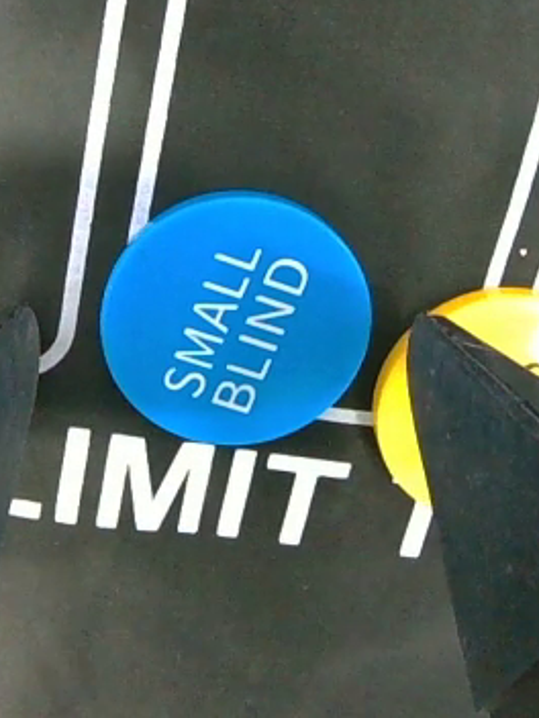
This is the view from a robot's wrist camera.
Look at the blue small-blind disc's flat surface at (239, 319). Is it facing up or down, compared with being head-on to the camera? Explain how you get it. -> Normal (right, down, forward): [0.11, 0.46, -0.88]
Result: Down.
